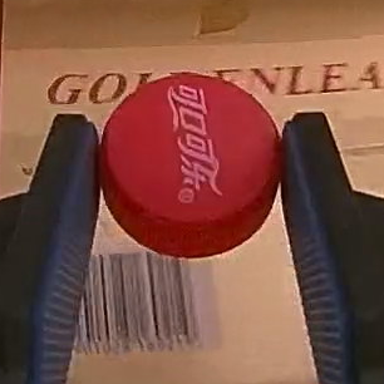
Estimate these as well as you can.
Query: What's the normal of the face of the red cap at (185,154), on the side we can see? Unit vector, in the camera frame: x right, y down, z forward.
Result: (0.02, -0.39, -0.92)
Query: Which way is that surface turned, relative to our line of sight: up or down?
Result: up
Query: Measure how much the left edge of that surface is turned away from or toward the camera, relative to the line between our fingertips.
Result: 0 degrees
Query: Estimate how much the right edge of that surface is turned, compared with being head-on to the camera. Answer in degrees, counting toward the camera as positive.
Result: -1
